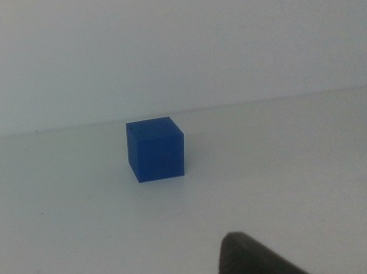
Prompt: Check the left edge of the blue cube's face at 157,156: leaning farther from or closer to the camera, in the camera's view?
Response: Closer

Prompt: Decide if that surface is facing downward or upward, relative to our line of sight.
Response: Down

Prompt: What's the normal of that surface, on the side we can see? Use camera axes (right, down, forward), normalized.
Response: (0.29, 0.47, -0.83)

